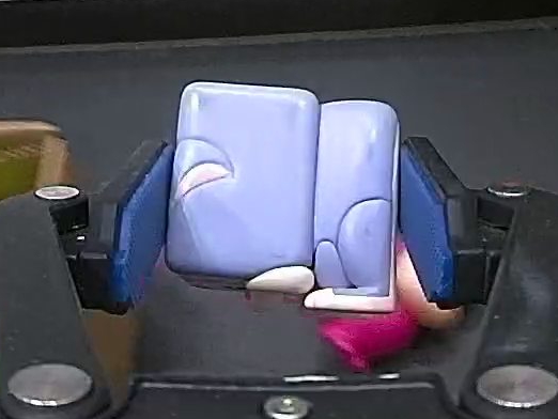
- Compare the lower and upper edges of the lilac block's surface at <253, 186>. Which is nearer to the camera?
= Lower
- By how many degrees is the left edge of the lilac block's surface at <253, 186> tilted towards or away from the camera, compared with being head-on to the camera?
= Away by 4°
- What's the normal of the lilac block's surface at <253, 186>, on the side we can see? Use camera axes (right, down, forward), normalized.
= (-0.04, -0.15, -0.99)
